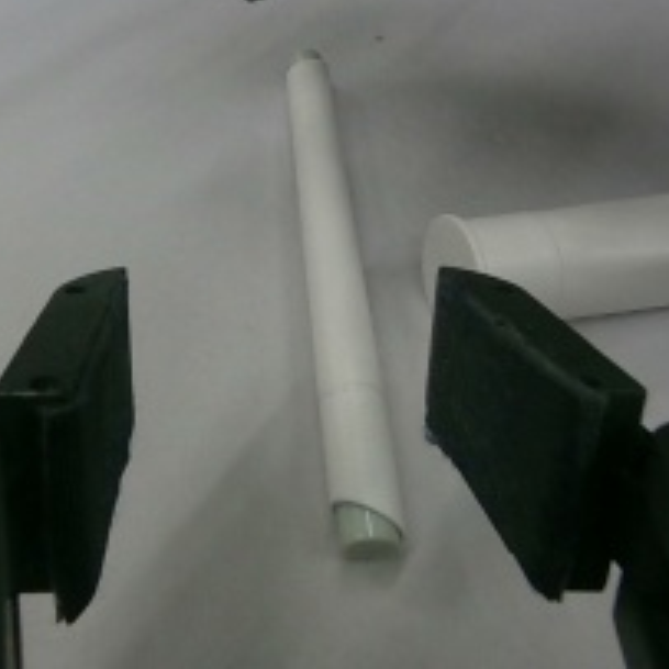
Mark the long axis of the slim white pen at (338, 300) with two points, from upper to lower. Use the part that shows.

(304, 53) and (372, 556)

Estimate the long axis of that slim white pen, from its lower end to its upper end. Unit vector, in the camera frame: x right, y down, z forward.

x=-0.09, y=-0.79, z=0.61

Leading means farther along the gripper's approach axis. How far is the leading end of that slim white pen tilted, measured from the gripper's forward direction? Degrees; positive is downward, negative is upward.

-30

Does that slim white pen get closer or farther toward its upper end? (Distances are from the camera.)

farther

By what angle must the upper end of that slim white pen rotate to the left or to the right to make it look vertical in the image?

turn it right by 8°

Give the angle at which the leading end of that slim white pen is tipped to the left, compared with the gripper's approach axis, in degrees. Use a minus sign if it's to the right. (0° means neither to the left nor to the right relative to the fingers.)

0

